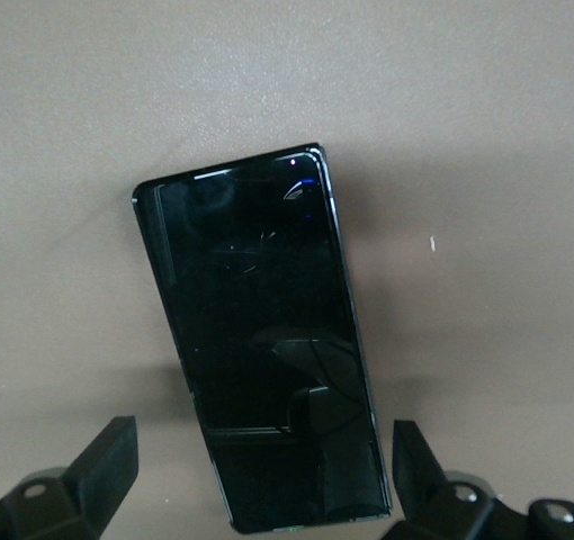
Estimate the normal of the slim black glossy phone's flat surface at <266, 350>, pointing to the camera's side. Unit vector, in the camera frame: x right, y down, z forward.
x=-0.07, y=0.26, z=-0.96
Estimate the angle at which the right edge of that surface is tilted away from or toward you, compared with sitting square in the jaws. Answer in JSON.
{"direction": "toward", "degrees": 3}
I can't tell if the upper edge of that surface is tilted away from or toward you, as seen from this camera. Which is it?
toward
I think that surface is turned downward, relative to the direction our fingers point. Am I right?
yes
